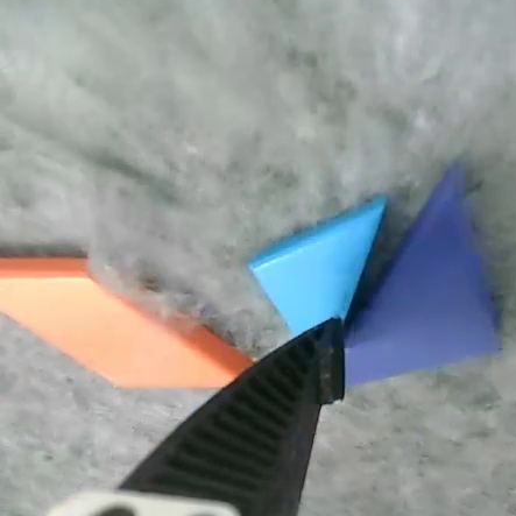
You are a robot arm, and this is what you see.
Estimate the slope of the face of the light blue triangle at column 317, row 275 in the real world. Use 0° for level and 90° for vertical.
3°.
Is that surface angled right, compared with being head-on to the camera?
No.
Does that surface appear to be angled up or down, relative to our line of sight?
Down.
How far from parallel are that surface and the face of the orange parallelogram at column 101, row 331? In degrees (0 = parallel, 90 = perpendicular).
5°.
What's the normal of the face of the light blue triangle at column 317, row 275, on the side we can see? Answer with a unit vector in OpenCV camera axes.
(-0.22, 0.52, -0.82)
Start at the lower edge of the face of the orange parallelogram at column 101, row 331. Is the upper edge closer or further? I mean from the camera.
Closer.
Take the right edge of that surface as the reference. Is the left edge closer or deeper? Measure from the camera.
Deeper.
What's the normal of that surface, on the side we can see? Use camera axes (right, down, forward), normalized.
(-0.29, 0.47, -0.83)
